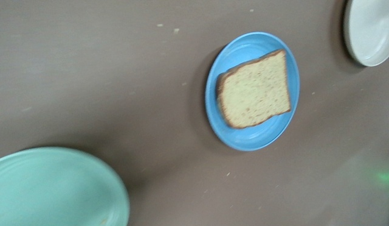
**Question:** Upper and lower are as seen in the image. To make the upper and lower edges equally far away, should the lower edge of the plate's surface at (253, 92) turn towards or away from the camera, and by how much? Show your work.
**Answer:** Normal (right, down, forward): [0.37, 0.12, -0.92]
Result: Turn it towards the camera by 4 degrees

